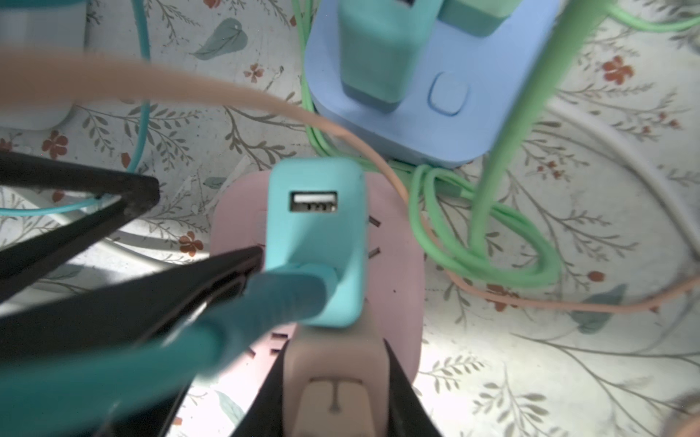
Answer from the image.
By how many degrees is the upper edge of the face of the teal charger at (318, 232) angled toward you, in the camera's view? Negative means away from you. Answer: 5
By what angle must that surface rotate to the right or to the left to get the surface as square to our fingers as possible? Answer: turn it 7 deg to the right
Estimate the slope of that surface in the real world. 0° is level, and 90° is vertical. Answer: 1 deg
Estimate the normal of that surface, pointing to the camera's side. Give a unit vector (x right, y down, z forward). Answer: (-0.05, 0.03, -1.00)
